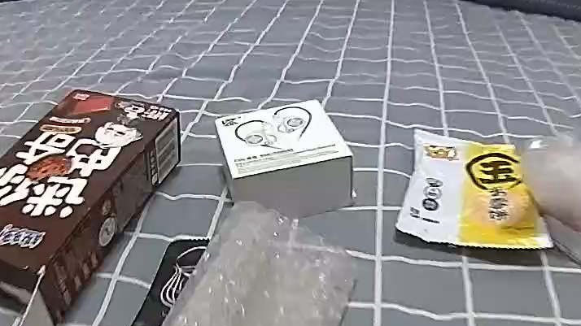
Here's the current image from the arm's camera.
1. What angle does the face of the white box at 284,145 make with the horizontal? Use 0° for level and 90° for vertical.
3°
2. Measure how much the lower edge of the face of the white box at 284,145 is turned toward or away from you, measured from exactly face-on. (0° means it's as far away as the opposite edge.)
Toward by 56°
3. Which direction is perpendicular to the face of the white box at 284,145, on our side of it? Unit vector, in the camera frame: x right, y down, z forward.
x=-0.05, y=-0.81, z=-0.58
